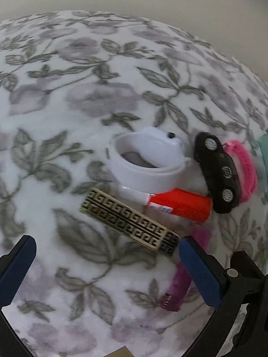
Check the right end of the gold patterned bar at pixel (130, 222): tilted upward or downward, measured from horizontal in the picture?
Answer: down
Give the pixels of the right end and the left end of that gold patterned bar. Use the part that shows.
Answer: (176, 247) and (85, 197)
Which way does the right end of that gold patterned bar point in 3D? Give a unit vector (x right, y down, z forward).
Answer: [0.87, 0.49, 0.04]
